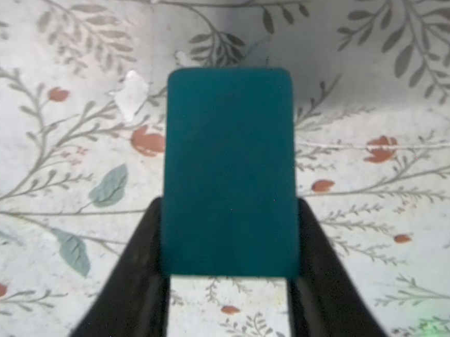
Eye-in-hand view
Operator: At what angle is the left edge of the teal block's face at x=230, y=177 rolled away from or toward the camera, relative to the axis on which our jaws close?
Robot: Away from the camera by 1°
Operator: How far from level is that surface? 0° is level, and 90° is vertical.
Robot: 39°
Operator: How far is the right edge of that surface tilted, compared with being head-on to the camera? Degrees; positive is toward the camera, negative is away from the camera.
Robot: 1
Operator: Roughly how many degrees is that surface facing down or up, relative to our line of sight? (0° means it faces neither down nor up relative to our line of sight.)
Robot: Down by 11°
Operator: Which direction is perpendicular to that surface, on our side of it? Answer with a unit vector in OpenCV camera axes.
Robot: (-0.03, 0.16, -0.99)
